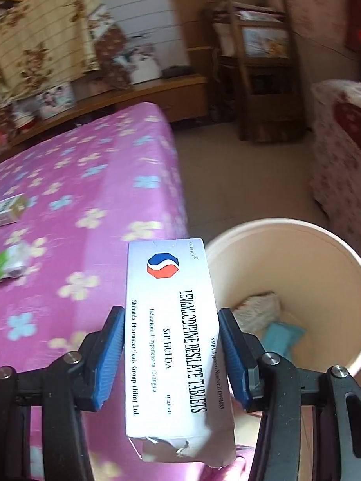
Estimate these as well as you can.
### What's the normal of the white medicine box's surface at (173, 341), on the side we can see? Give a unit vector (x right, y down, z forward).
(0.01, -0.70, -0.71)

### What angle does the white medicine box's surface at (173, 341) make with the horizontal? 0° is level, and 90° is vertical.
12°.

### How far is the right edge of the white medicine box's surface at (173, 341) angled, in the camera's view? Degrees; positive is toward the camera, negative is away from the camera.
0

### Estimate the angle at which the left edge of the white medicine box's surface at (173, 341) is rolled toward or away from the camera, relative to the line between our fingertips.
Away by 2°.

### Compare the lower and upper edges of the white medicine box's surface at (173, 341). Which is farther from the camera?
Upper.

